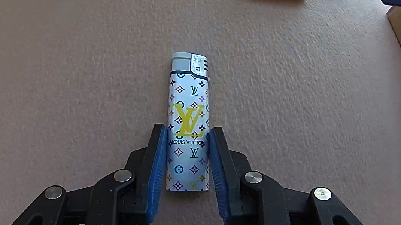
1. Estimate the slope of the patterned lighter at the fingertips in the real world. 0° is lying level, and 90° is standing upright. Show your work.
Ends: upper x=189, y=52; lower x=186, y=191
Axis, lower to upper (right, down, forward): (0.00, -0.94, 0.33)
Up: (0.21, -0.27, -0.94)
Result: 3°
